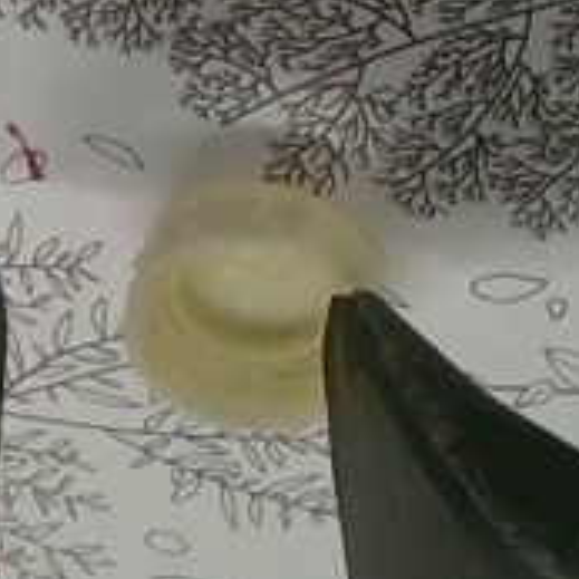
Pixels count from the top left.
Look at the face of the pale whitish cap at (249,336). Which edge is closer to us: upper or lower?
Upper.
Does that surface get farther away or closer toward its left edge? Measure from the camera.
Farther away.
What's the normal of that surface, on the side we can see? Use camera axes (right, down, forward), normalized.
[-0.15, 0.64, -0.75]
